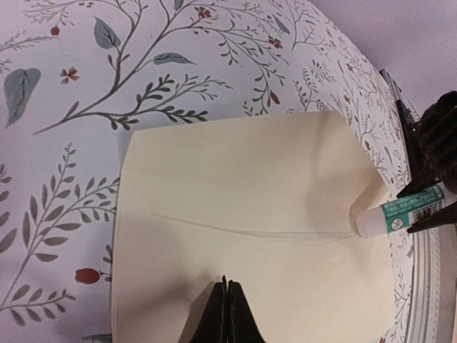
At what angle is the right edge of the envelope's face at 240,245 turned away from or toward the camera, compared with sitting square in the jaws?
Away by 29 degrees.
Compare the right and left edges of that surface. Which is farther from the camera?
Right.
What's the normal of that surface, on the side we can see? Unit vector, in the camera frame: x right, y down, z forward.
x=0.49, y=-0.33, z=-0.81
